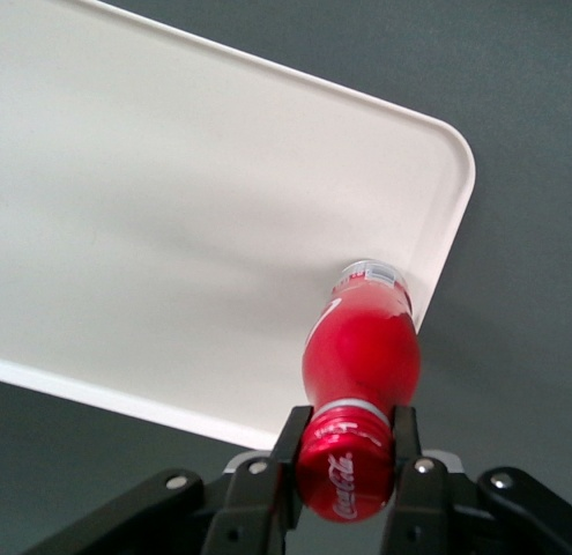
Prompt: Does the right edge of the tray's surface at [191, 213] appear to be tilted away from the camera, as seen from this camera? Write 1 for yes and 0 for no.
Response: 0

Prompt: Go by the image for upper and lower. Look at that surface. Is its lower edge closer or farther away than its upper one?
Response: farther away

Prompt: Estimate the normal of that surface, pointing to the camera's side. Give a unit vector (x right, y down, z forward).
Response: x=-0.17, y=0.29, z=-0.94

